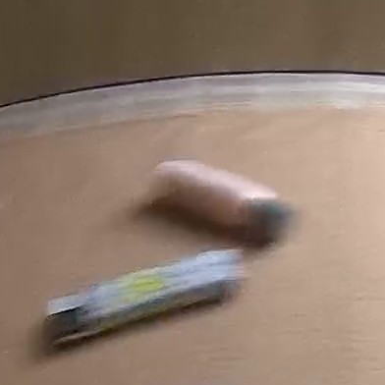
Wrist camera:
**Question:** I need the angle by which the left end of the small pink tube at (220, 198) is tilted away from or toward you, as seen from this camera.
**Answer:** 26 degrees away from me.

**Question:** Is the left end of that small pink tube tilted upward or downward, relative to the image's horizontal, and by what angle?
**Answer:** 20 degrees upward.

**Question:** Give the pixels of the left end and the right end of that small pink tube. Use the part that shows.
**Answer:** (152, 174) and (287, 224)

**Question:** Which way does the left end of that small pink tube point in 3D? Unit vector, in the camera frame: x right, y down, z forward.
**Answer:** [-0.81, -0.33, 0.48]

